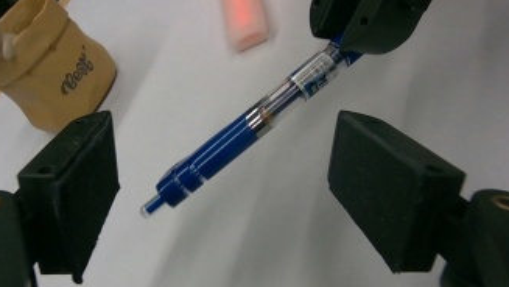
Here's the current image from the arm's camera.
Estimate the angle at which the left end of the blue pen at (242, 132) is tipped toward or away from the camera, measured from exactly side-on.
toward the camera by 3 degrees

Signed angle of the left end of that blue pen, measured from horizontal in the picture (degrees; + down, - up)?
39

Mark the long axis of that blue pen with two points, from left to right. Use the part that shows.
(142, 212) and (351, 44)

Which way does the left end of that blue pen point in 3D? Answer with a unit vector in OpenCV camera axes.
[-0.78, 0.63, -0.05]

